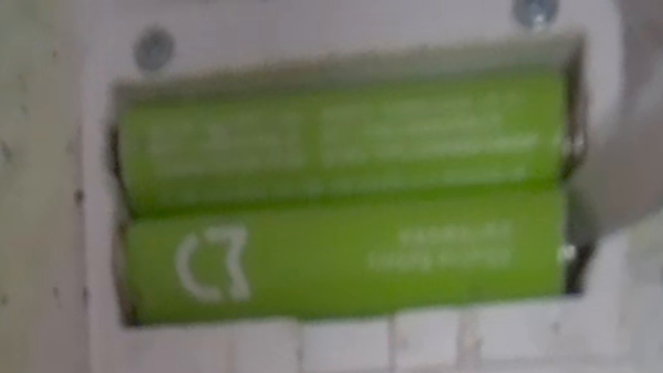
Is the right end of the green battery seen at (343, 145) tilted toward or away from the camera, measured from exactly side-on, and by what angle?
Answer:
Toward the camera by 7°.
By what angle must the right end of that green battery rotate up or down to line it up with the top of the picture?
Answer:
Turn it down by 6°.
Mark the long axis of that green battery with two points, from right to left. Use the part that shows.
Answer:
(570, 123) and (118, 168)
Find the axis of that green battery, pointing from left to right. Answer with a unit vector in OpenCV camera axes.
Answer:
[0.99, -0.09, -0.14]
